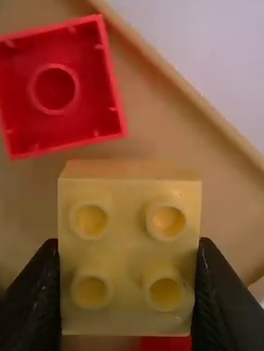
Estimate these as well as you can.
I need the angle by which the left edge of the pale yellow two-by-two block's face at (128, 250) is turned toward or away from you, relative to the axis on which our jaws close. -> 2° away.
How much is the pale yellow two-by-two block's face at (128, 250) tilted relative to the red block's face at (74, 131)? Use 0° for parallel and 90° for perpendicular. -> 4°.
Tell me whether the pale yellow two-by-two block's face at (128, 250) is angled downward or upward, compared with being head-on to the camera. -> Down.
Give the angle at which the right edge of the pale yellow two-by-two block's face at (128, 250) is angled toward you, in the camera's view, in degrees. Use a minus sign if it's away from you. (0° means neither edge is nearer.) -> 1
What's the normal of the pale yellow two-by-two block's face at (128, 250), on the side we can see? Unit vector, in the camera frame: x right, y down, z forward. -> (0.00, 0.19, -0.98)
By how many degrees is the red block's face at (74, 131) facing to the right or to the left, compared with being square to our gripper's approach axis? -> 5° left.
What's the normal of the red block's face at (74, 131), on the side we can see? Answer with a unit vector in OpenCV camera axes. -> (-0.06, 0.23, -0.97)
